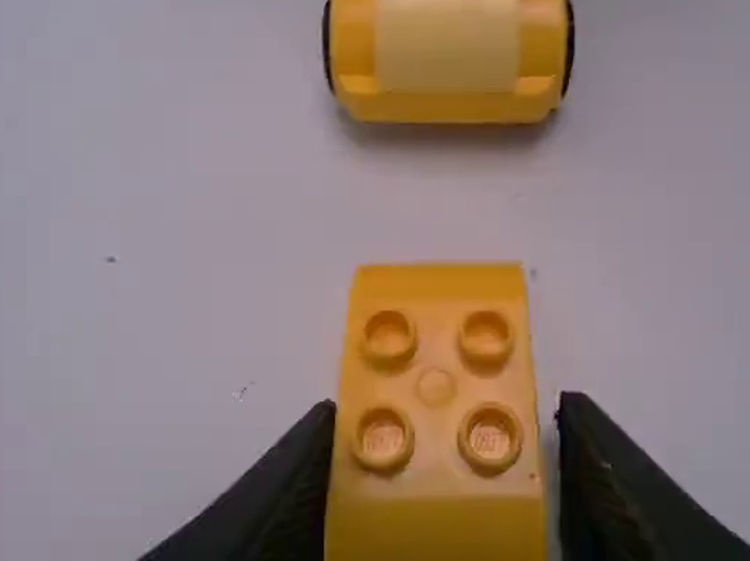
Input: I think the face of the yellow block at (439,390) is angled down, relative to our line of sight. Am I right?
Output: no
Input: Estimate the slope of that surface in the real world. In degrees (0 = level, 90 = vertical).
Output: 3°
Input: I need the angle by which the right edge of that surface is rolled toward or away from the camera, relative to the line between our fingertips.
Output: 2° toward
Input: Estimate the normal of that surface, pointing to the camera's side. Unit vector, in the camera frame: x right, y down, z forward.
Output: [-0.16, -0.46, -0.88]
